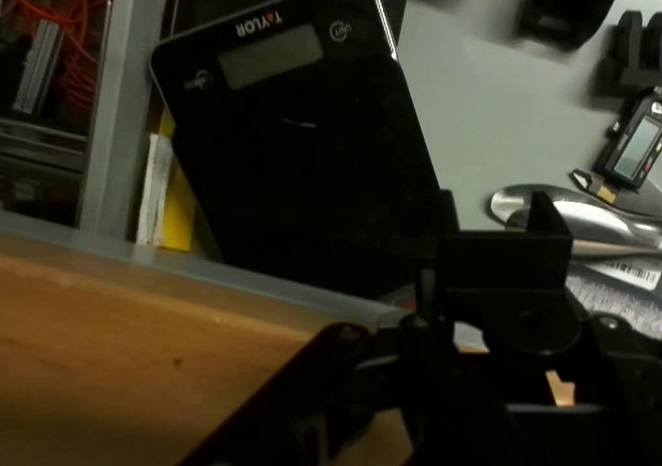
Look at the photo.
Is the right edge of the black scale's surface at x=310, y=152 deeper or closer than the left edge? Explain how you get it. Normal (right, down, forward): [-0.20, 0.16, -0.97]
Result: Closer
